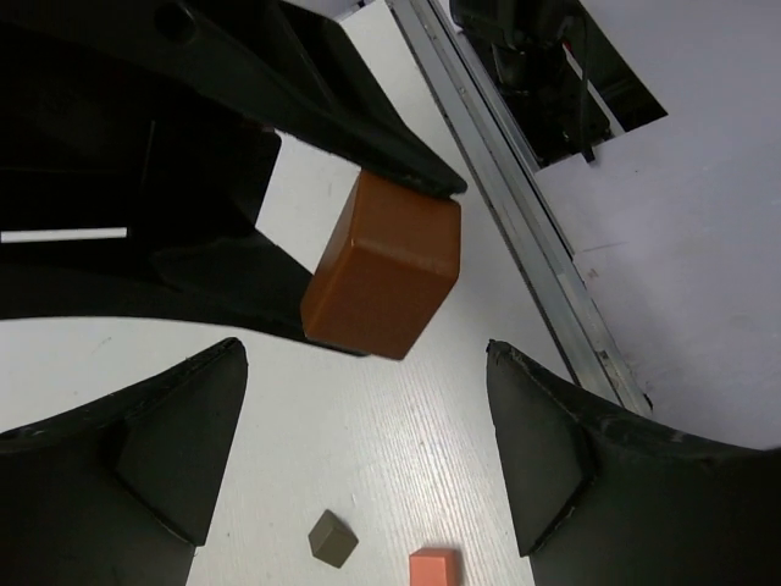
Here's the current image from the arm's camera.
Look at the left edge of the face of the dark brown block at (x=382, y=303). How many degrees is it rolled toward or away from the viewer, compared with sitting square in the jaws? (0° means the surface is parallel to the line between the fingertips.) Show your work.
Normal (right, down, forward): x=0.02, y=0.67, z=-0.74
Line between the fingertips: x=1.00, y=0.00, z=0.01
Result: 1 deg toward the viewer

